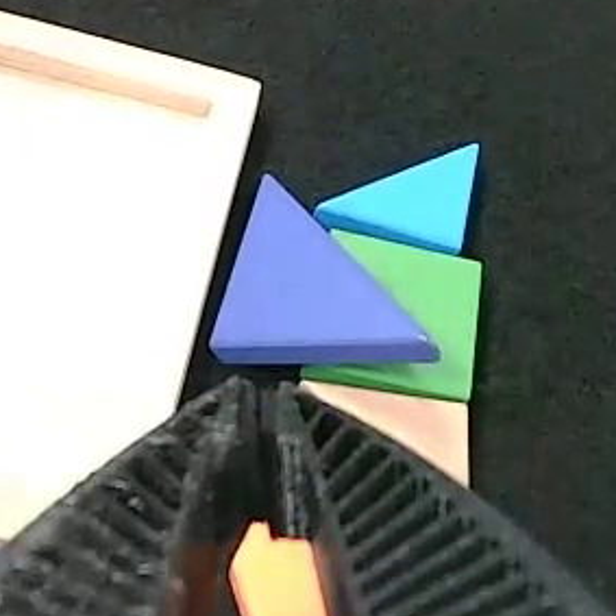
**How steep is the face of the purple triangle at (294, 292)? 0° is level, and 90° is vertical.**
13°

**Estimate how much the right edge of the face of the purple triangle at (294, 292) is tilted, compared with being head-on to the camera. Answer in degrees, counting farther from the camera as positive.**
-4

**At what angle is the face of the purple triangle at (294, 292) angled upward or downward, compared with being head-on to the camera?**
33° upward

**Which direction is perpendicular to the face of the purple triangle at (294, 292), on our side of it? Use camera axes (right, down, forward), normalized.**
(-0.05, -0.53, -0.85)

